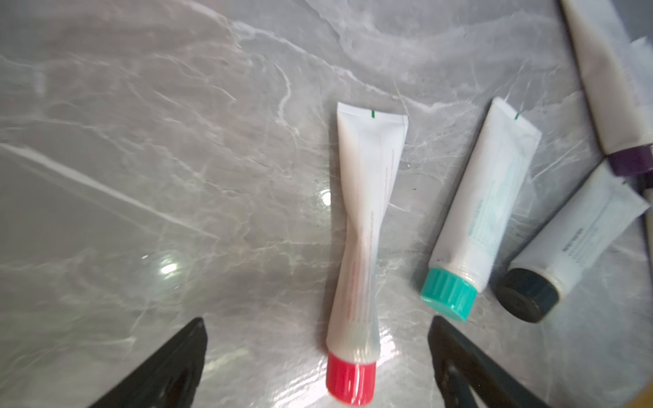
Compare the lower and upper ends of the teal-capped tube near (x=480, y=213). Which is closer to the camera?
the lower end
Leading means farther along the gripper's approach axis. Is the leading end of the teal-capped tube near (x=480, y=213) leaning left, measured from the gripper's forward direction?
nope
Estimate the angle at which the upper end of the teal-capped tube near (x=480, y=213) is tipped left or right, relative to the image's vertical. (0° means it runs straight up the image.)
20° right
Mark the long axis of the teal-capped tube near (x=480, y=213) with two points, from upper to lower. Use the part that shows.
(x=520, y=98) and (x=444, y=315)
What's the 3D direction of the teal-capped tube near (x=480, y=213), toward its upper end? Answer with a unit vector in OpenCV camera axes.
[0.52, -0.79, 0.32]
